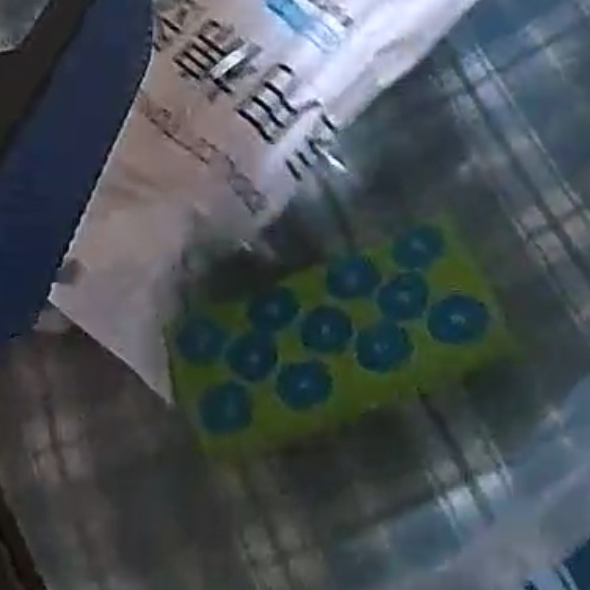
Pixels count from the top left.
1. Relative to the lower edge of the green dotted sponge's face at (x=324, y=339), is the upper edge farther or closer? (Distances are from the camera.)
Farther
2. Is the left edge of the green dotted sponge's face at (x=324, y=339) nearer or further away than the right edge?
Further away
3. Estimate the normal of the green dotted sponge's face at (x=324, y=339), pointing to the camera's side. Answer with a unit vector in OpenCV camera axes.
[-0.33, -0.32, -0.89]
